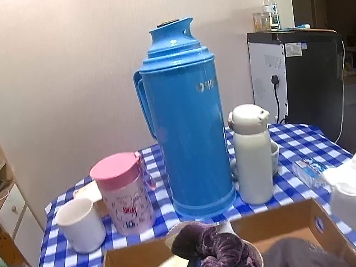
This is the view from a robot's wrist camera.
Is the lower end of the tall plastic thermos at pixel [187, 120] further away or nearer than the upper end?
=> further away
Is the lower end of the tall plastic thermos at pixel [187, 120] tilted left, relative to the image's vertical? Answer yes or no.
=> no
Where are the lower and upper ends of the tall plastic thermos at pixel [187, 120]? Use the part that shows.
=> [212, 220] and [164, 21]
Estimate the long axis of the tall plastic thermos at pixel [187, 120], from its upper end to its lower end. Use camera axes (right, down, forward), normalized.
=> (0.24, 0.92, 0.32)
